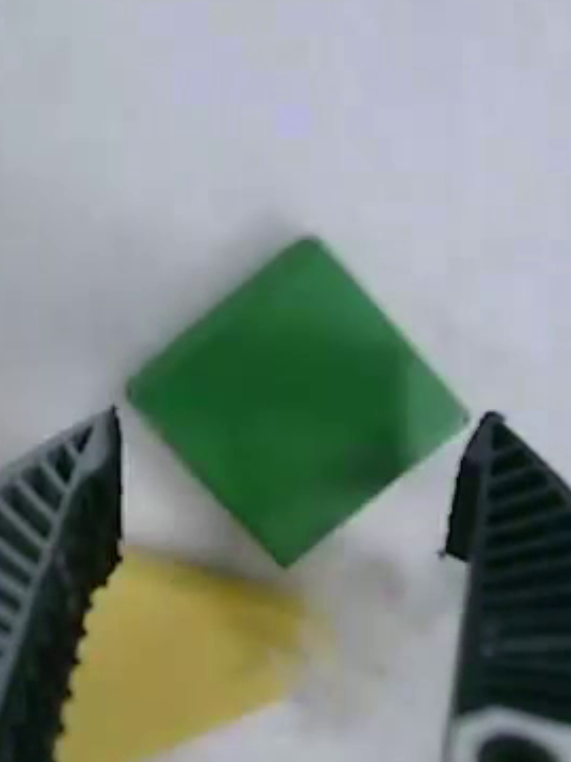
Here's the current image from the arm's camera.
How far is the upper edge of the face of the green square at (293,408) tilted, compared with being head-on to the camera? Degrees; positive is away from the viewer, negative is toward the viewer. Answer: -23
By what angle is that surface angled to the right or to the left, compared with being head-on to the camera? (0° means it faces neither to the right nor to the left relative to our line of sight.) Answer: 11° right
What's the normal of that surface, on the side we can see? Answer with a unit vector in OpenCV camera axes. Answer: [0.17, 0.35, -0.92]
